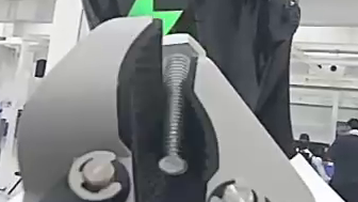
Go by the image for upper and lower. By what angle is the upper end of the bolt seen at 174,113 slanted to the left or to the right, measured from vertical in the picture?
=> to the right by 3 deg
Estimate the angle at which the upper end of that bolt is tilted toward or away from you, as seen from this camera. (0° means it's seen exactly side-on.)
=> away from me by 5 deg
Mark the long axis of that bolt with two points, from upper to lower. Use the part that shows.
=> 176,52 and 171,175
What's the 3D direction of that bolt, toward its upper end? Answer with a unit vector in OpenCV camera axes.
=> [0.04, -0.99, 0.12]
